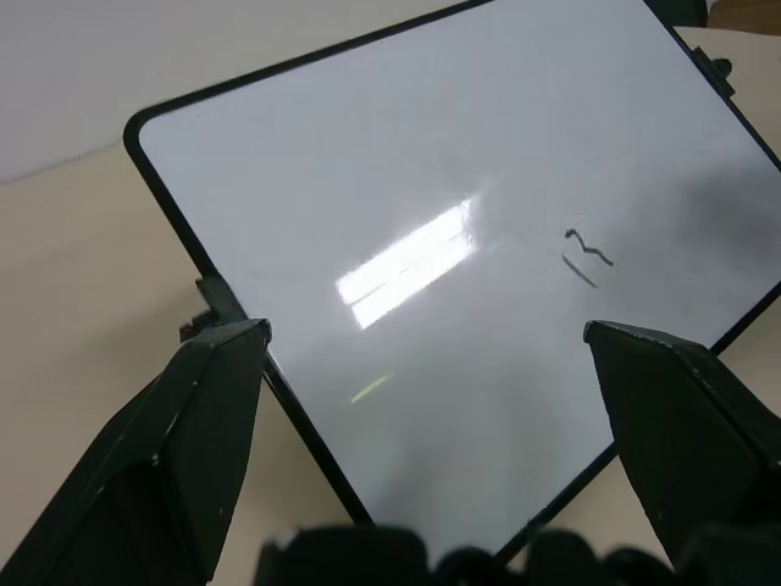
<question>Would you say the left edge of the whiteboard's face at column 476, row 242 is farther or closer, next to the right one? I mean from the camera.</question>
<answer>Closer.</answer>
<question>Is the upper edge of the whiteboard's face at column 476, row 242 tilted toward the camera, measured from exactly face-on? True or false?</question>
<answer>False.</answer>
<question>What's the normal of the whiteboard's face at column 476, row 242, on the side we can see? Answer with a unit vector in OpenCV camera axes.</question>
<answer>[0.28, -0.29, -0.91]</answer>
